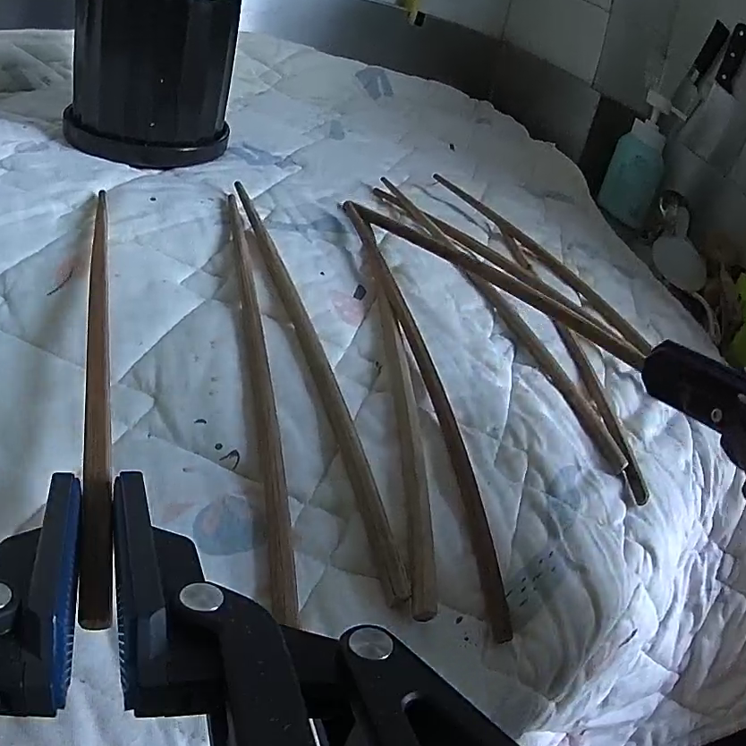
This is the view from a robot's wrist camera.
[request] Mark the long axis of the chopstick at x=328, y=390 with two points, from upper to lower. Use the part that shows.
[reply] x=235, y=183 and x=400, y=604
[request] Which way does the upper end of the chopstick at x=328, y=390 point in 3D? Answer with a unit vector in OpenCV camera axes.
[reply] (-0.36, -0.73, 0.58)
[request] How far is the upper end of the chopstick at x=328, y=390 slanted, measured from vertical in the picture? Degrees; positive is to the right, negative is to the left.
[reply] -21
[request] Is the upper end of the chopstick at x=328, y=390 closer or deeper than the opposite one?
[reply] deeper
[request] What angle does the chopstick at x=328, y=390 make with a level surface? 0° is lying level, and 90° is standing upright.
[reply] 0°
